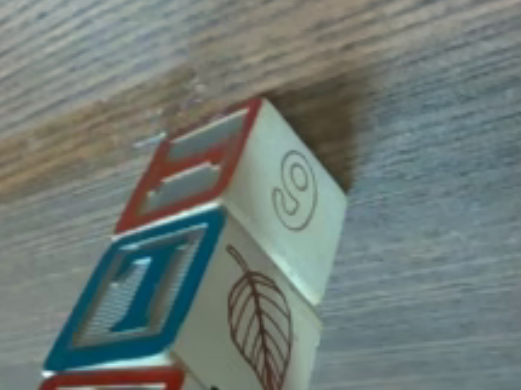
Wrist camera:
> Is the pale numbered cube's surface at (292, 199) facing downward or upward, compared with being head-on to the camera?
Upward
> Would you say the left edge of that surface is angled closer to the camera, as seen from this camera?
Yes
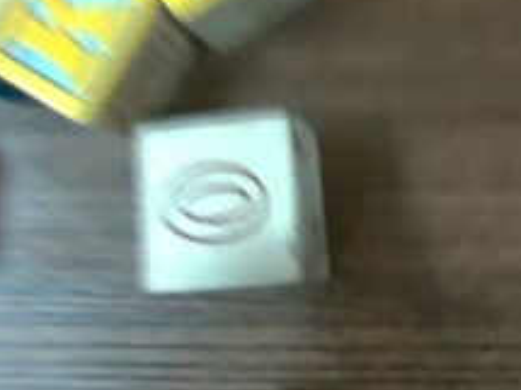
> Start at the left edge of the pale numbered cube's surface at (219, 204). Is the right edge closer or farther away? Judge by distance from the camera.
Closer
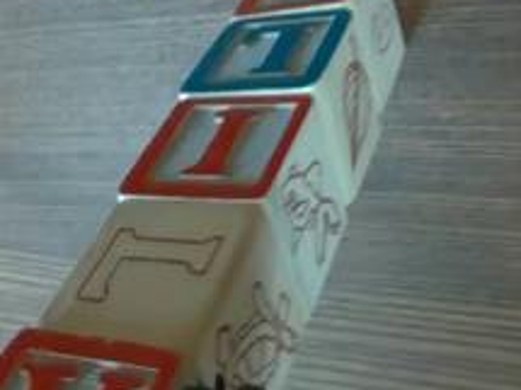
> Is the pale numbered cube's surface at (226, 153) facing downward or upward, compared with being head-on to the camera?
Upward
